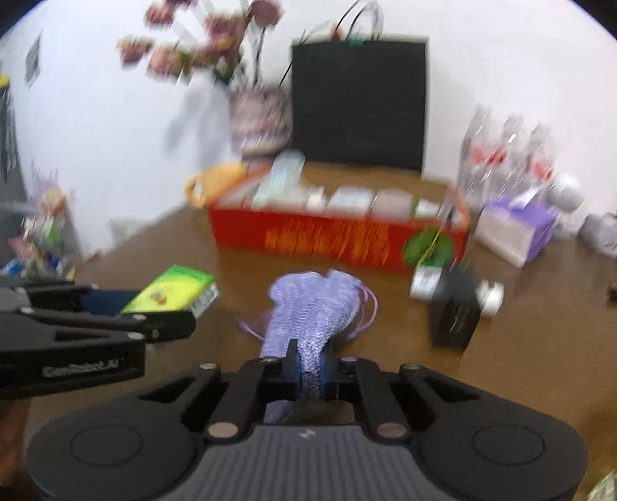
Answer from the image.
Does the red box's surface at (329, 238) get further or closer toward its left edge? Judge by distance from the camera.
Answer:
further
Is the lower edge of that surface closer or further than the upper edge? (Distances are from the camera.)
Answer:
further
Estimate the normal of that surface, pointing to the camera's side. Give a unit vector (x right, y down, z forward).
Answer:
x=-0.33, y=0.53, z=-0.78
